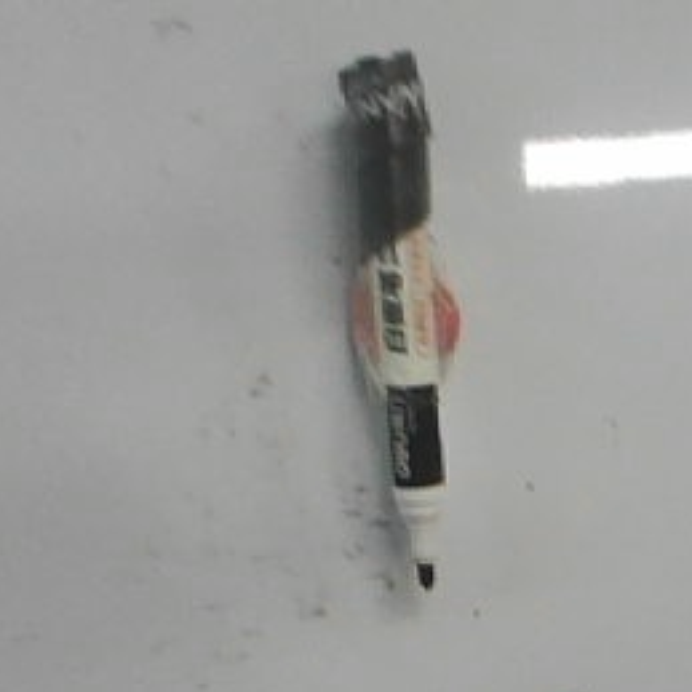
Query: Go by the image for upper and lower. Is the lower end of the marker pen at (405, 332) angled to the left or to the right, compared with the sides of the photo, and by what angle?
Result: to the right by 5 deg
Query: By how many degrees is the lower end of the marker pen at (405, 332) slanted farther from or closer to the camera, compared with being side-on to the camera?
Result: farther from the camera by 8 deg
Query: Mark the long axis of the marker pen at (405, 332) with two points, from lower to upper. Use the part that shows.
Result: (426, 589) and (381, 53)
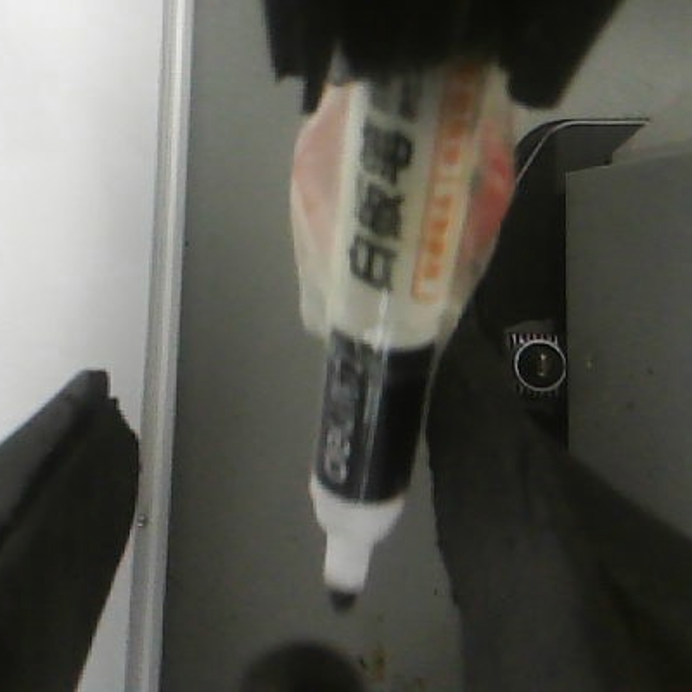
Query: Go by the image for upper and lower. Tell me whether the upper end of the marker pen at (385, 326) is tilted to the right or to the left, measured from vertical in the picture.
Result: to the right
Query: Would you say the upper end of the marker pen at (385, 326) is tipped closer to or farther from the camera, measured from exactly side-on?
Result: closer to the camera
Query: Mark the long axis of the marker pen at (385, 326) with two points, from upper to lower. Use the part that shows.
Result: (425, 62) and (344, 607)
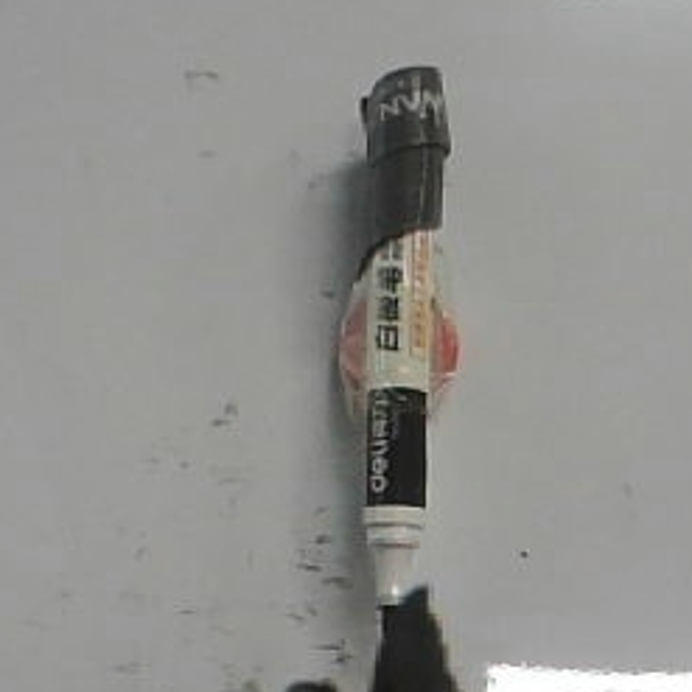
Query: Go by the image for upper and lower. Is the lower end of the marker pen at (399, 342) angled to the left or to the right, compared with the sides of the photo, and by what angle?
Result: to the left by 2 deg
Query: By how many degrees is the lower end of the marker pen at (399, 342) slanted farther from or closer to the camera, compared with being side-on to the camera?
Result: closer to the camera by 16 deg
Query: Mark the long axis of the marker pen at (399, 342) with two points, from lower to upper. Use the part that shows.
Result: (391, 606) and (408, 68)
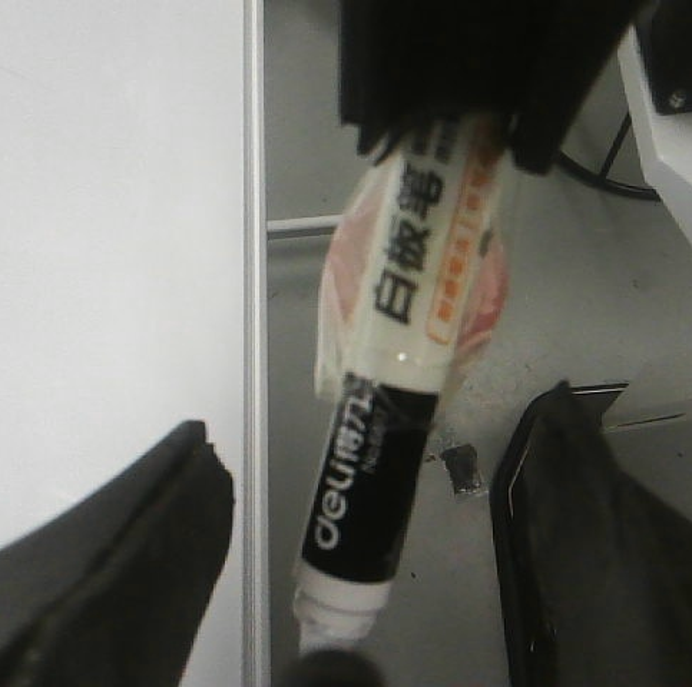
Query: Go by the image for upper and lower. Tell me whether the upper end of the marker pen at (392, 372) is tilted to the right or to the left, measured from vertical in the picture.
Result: to the right
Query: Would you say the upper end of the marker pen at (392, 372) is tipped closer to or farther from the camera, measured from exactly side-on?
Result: closer to the camera
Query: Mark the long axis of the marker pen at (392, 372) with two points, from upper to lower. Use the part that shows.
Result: (461, 108) and (319, 656)
